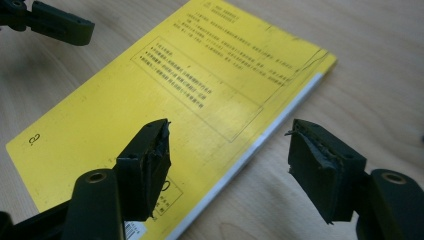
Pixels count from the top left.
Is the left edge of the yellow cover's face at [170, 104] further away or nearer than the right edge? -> further away
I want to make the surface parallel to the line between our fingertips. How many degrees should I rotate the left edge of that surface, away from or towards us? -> turn it towards us by 10 deg
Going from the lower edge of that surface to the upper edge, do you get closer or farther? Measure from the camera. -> farther
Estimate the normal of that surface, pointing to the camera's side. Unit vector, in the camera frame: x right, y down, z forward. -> [-0.16, -0.44, -0.89]
